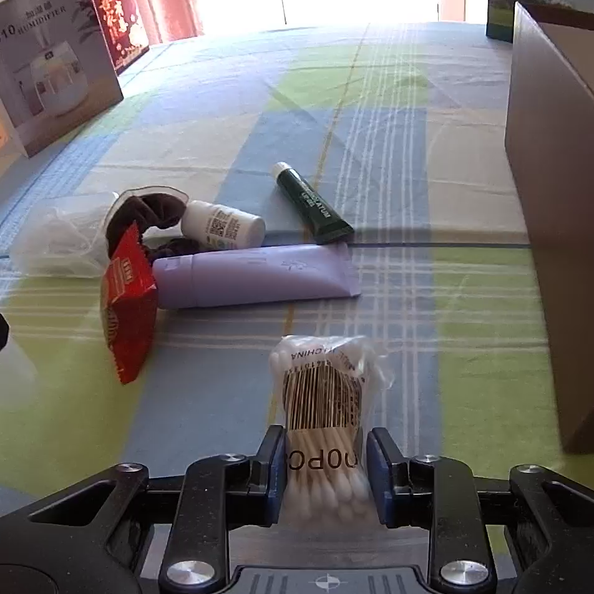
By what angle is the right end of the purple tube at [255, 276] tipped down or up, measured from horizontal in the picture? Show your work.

Ends: right [358, 269]; left [153, 285]
Result: up by 4°

